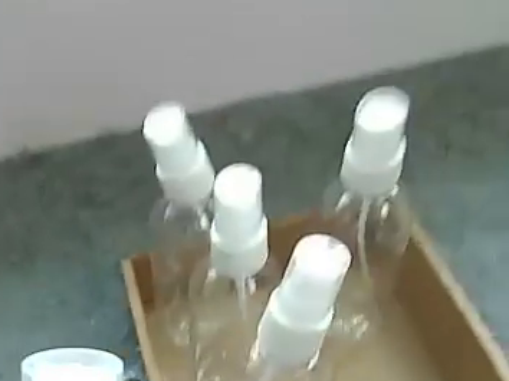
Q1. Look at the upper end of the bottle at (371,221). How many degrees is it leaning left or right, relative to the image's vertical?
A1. right by 3 deg

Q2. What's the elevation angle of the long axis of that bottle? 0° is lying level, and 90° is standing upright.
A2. 78 deg

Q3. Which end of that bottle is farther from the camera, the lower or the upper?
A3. lower

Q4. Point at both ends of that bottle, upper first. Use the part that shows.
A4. (377,88) and (365,347)

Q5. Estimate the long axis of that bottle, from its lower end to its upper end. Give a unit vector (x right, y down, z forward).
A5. [-0.13, -0.61, -0.78]

